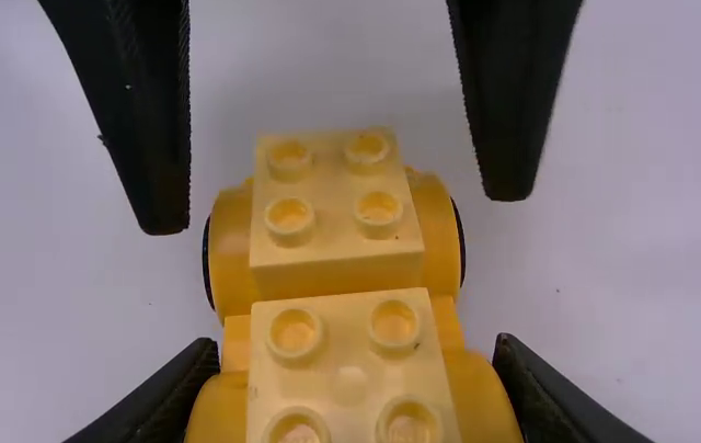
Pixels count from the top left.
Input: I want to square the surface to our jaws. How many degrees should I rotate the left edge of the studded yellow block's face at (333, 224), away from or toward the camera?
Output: turn it 2 degrees toward the camera
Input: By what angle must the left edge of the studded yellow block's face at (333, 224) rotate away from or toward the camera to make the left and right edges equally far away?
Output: turn it 5 degrees toward the camera
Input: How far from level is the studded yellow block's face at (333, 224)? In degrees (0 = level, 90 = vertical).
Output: 3 degrees
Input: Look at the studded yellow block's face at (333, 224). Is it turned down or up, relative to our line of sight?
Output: up
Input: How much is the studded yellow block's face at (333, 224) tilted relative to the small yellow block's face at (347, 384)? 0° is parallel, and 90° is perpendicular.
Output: 3 degrees
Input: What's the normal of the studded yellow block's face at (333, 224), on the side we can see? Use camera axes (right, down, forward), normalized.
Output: (-0.05, -0.53, -0.85)
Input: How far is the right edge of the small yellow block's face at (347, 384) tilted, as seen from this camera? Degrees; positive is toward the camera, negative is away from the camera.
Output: 3
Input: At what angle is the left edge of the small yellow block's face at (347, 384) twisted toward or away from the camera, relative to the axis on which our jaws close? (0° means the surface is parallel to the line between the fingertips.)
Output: 1 degree away
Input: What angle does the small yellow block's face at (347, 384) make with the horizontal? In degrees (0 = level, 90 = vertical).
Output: 1 degree
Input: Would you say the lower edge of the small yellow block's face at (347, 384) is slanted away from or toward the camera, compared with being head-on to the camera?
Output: toward
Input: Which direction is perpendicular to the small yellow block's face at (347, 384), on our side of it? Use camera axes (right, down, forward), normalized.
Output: (-0.04, -0.57, -0.82)
